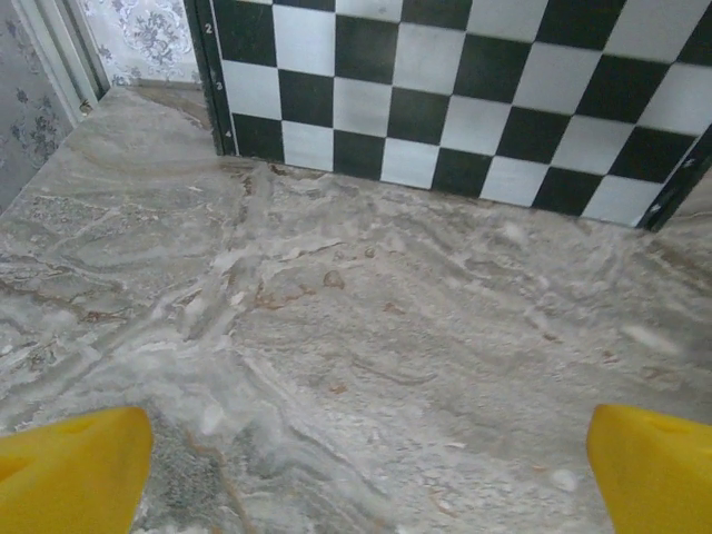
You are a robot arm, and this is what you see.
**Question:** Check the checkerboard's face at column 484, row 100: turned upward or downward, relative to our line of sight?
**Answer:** downward

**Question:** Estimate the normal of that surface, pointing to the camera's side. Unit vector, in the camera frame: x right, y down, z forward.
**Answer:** (-0.20, 0.75, -0.63)

